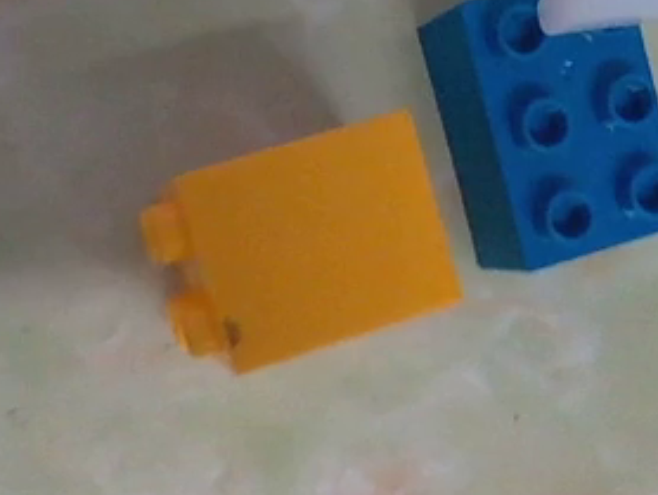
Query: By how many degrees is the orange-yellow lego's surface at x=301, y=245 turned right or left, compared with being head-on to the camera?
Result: 13° right
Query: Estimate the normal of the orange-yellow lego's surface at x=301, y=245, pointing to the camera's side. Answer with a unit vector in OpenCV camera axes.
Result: (0.26, -0.03, -0.96)
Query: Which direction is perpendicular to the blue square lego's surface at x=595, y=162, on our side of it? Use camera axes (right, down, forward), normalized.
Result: (0.27, 0.01, -0.96)
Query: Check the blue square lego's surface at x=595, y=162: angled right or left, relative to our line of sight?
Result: Right
